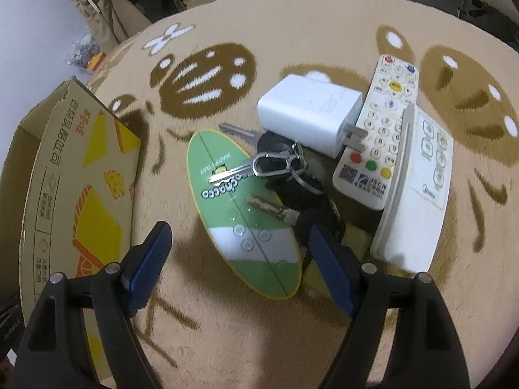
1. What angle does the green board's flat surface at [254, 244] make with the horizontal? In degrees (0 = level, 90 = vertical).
5 degrees
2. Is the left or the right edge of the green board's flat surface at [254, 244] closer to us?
the right edge
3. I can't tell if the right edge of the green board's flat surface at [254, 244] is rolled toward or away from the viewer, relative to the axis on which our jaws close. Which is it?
toward the viewer
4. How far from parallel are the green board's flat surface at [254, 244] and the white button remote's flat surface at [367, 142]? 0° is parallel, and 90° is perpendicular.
5 degrees
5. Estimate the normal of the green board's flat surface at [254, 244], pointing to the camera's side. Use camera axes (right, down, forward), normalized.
(-0.20, -0.20, -0.96)
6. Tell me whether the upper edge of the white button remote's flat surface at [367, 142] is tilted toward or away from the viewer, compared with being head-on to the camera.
away from the viewer
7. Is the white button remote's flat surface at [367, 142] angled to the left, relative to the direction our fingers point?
yes
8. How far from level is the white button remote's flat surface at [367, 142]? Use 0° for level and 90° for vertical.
1 degree
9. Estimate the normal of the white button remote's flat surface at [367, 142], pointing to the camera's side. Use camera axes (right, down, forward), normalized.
(-0.24, -0.27, -0.93)
